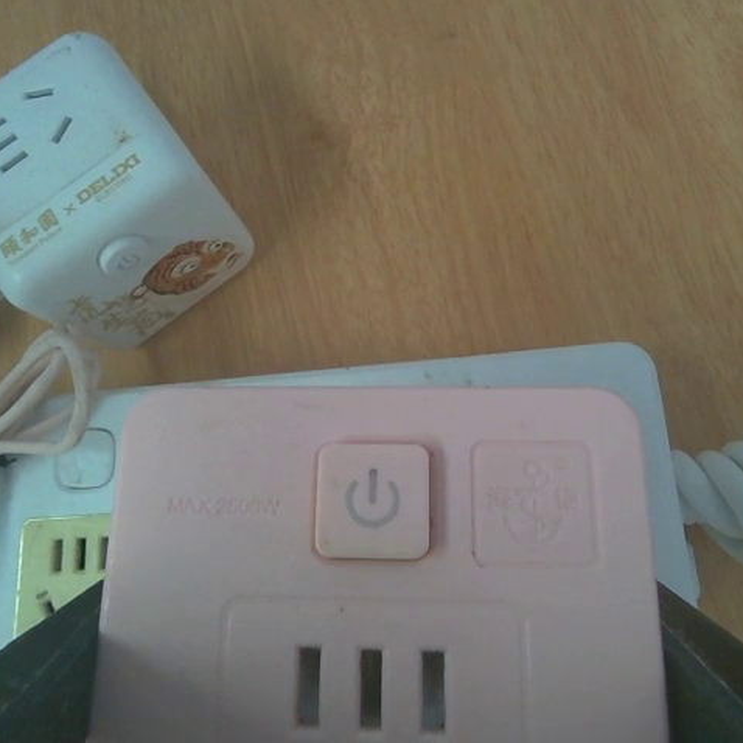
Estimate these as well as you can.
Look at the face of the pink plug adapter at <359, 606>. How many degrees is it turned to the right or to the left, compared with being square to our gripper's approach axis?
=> 0 degrees.
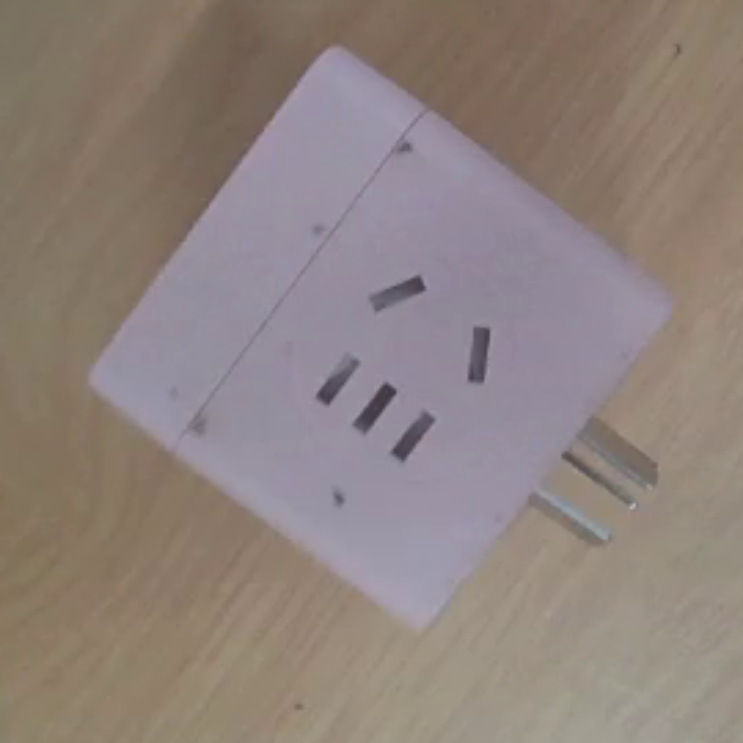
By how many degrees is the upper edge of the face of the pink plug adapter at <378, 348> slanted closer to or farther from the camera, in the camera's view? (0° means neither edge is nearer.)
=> 2 degrees closer.
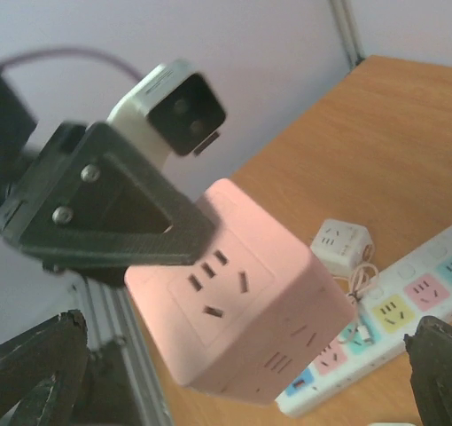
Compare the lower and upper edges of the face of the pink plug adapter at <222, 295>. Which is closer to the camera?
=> Lower.
